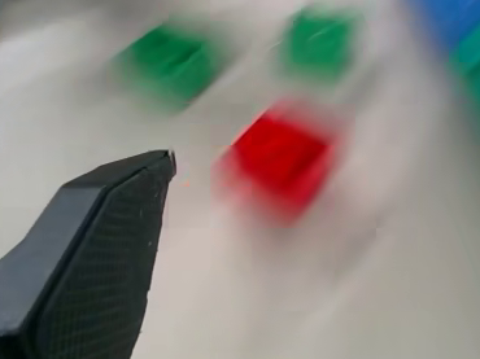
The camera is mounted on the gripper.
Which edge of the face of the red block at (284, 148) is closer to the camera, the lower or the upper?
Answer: lower
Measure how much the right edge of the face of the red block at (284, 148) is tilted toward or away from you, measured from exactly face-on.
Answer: toward by 2°
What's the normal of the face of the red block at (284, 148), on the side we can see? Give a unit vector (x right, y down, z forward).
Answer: [-0.10, -0.55, -0.83]
